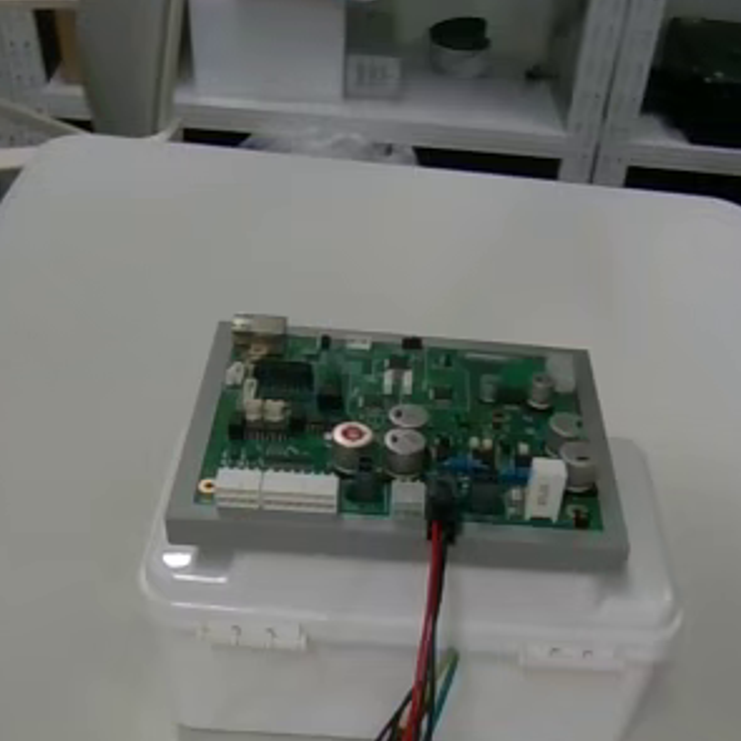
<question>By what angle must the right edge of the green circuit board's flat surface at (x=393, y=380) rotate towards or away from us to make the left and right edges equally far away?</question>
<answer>turn it towards us by 6 degrees</answer>
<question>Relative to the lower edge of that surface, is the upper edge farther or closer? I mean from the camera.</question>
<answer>farther</answer>
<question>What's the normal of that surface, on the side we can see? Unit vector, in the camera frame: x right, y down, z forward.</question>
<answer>(0.04, -0.85, -0.52)</answer>
